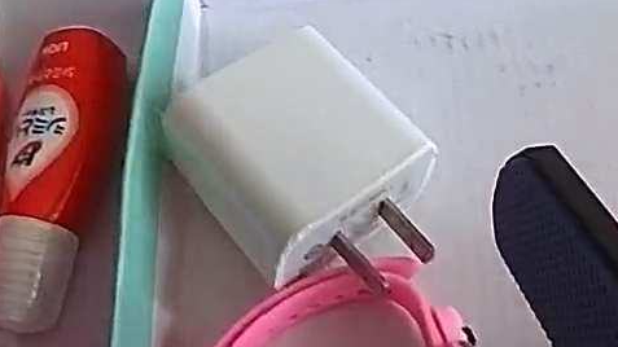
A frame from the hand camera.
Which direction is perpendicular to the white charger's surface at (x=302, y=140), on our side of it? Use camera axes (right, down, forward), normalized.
[-0.04, -0.47, -0.88]
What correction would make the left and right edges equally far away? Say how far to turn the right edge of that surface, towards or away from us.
turn it away from us by 3 degrees
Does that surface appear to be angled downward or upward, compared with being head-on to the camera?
up
